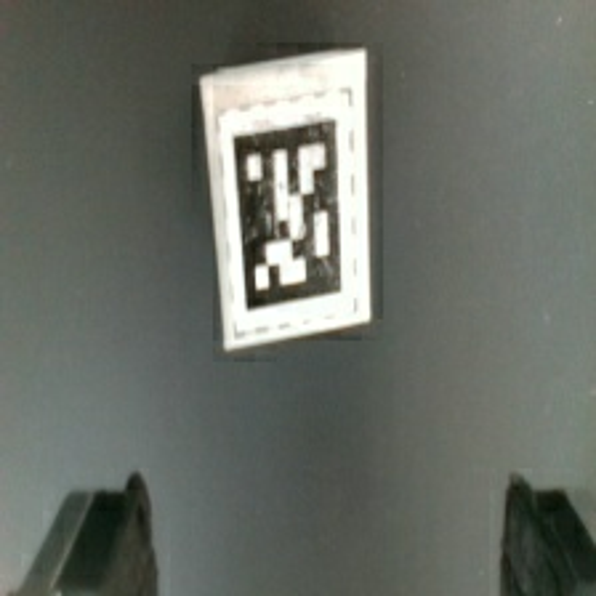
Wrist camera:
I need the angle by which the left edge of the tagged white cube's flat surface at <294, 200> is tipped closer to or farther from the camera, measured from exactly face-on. Closer by 3 degrees.
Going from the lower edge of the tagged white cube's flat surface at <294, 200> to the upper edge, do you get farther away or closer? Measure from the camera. Closer.
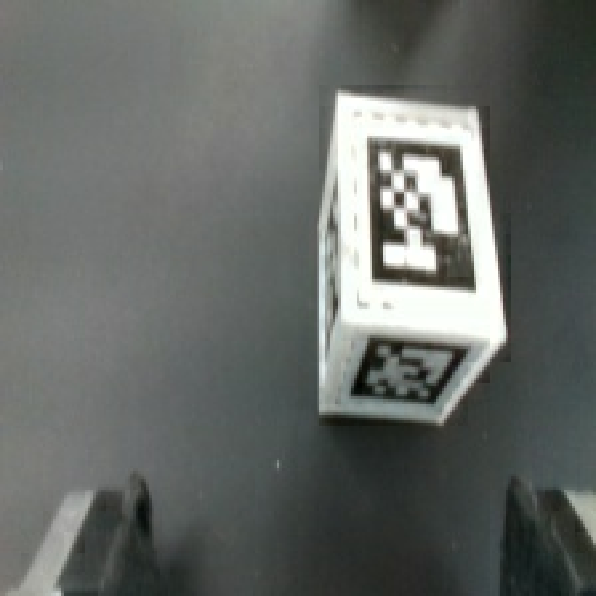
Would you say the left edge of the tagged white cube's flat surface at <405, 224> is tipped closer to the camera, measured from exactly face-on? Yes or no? Yes.
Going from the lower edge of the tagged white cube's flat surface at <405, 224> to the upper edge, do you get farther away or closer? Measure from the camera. Farther away.
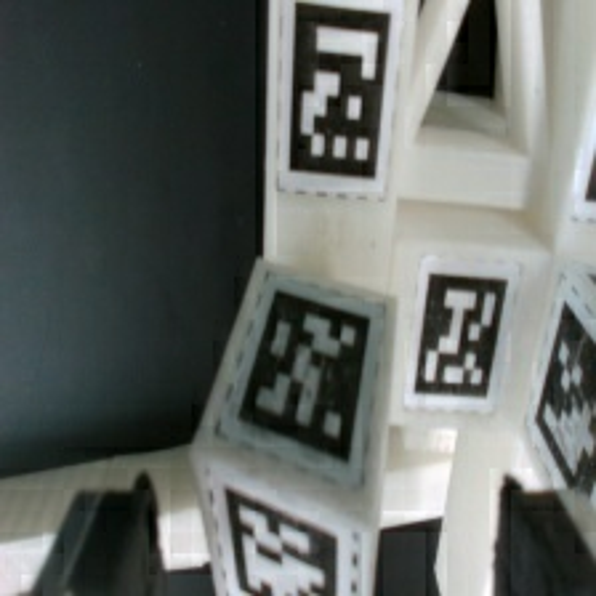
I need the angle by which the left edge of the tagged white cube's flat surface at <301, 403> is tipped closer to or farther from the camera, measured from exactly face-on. Farther by 5 degrees.
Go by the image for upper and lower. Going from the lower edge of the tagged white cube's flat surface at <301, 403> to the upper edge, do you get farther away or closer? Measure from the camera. Farther away.
